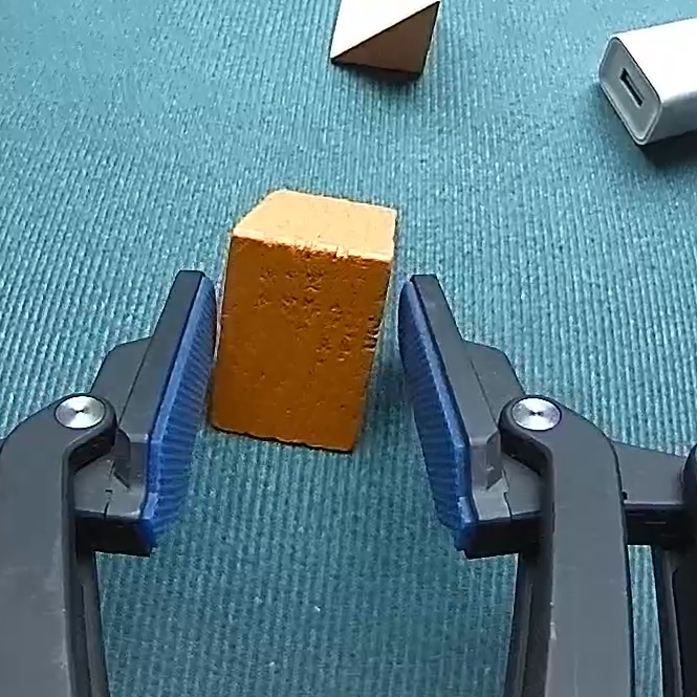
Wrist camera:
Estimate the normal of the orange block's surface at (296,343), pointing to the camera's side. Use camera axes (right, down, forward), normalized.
(-0.07, 0.42, -0.91)
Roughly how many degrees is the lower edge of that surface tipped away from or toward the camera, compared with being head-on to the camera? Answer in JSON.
{"direction": "away", "degrees": 24}
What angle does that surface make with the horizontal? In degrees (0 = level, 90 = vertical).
44 degrees
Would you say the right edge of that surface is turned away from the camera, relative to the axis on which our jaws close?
no
